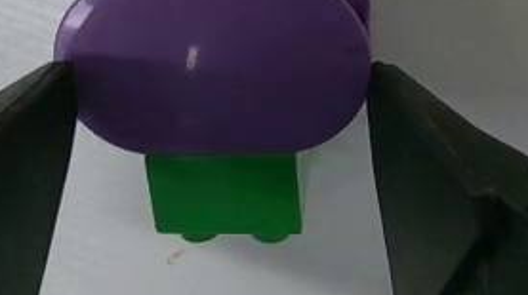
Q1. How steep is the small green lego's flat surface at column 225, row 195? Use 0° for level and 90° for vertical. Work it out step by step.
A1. Normal (right, down, forward): (-0.06, 0.56, -0.82)
Up: (-0.11, 0.49, -0.87)
Result: 6°.

